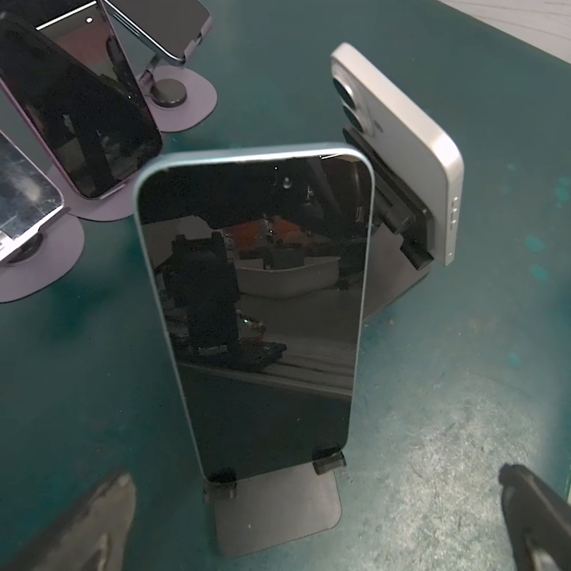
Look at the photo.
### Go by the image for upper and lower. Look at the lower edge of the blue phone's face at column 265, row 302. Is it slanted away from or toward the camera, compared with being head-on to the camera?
away

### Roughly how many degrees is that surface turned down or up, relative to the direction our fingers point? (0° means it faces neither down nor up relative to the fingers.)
down by 8°

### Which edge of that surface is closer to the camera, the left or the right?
left

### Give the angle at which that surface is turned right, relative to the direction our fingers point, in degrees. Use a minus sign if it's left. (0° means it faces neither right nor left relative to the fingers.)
15

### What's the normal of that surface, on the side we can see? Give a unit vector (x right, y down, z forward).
(0.20, 0.57, -0.80)

